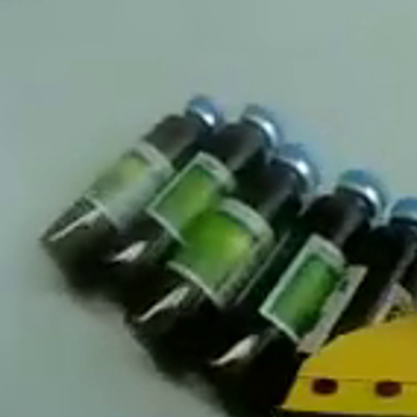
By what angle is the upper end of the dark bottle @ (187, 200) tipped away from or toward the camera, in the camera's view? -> Away from the camera by 22°.
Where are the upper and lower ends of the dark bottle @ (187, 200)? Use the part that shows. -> (269, 111) and (108, 290)
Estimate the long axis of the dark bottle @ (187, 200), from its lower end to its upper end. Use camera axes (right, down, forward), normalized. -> (0.62, -0.69, 0.37)
